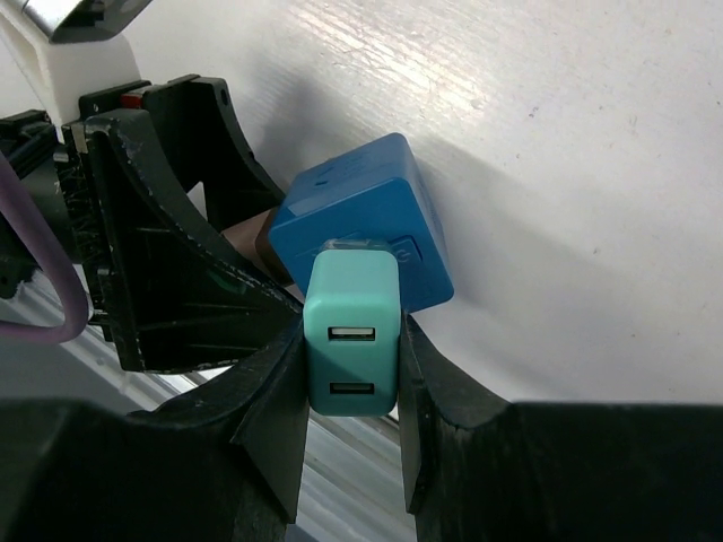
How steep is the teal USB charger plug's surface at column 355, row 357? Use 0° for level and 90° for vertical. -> 22°.
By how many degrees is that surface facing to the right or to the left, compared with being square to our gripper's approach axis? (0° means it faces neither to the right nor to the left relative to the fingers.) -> Right by 1°.
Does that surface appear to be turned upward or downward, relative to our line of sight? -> Down.
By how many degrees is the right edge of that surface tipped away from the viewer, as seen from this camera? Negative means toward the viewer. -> -2
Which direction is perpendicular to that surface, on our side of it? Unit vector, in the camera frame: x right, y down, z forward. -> x=-0.02, y=0.40, z=-0.92
